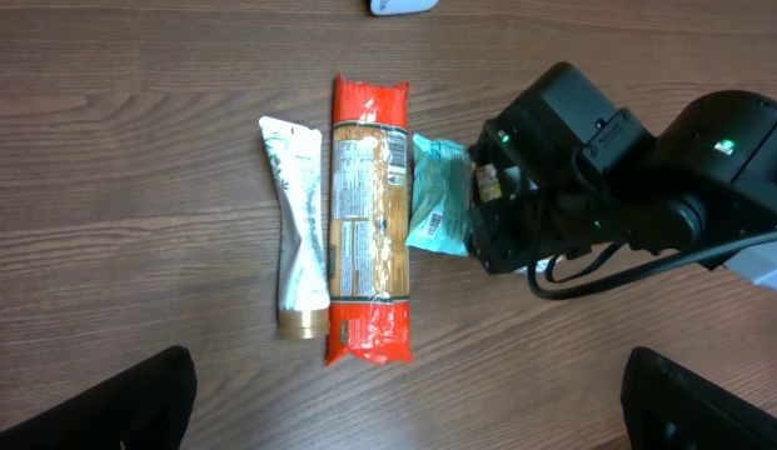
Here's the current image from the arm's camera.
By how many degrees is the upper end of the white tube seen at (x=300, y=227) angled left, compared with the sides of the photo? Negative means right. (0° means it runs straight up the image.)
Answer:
2
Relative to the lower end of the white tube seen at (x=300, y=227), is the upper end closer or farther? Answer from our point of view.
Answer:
Farther.
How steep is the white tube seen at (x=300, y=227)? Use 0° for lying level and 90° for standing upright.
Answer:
2 degrees.
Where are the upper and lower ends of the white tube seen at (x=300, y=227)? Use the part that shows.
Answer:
(x=297, y=117) and (x=304, y=338)
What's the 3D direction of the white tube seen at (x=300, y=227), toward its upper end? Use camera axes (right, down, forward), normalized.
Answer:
[-0.06, -0.98, 0.16]
